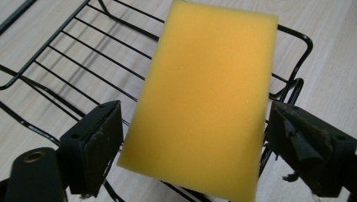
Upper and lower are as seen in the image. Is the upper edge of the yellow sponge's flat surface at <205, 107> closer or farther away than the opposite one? farther away
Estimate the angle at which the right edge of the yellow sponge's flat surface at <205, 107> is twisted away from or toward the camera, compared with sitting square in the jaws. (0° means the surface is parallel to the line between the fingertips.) toward by 5 deg
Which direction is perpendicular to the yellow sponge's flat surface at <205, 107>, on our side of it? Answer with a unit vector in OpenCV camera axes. (-0.08, -0.25, -0.97)
